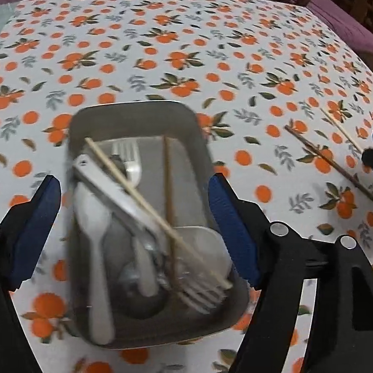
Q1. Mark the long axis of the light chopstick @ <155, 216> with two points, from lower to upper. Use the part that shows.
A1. <229, 289> and <85, 137>

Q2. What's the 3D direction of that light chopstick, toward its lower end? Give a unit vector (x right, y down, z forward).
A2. x=0.70, y=0.65, z=-0.31

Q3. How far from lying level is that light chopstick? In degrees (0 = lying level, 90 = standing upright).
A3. 6 degrees.

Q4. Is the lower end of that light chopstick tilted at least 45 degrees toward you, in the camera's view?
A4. No.

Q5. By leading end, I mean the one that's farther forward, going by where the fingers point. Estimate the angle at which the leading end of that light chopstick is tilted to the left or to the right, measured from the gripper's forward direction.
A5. 40 degrees left.

